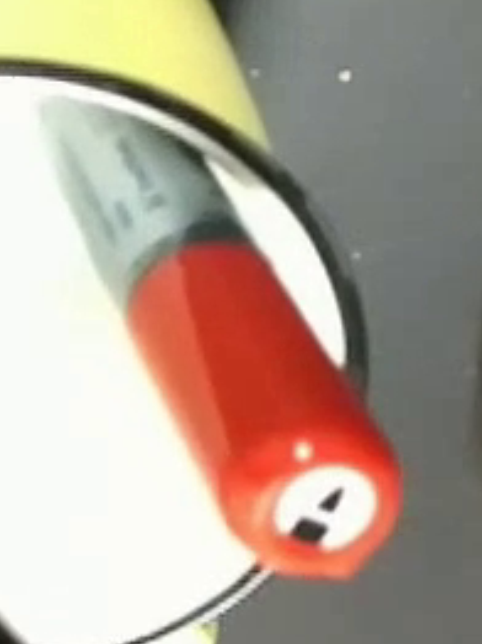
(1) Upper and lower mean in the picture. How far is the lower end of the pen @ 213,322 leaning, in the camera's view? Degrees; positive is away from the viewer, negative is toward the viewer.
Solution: -47
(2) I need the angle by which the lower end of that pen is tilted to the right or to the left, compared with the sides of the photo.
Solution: 30 degrees right
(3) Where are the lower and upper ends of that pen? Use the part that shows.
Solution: 357,570 and 76,87
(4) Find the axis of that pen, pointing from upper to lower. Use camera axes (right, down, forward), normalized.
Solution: x=0.35, y=0.61, z=-0.71
